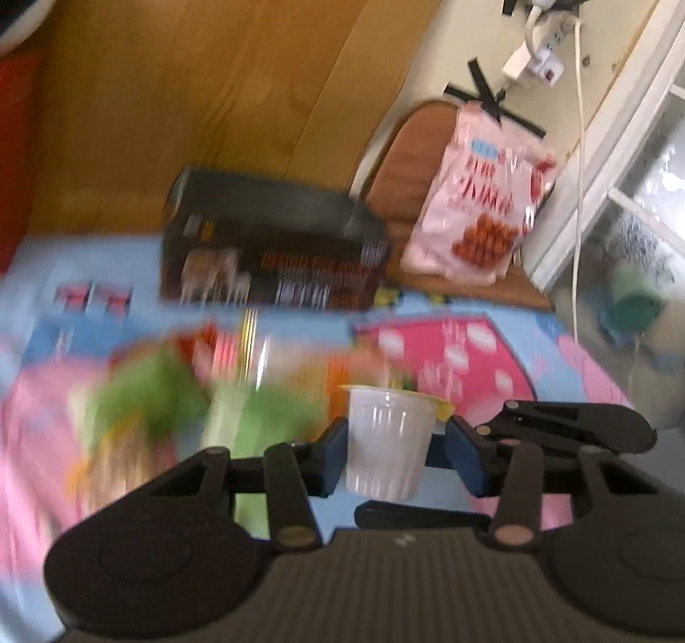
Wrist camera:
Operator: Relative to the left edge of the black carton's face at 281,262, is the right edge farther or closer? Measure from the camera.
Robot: Farther.
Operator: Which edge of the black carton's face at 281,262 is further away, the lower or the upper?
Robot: Lower.
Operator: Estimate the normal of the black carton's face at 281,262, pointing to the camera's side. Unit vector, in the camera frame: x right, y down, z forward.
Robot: (0.38, 0.58, -0.72)
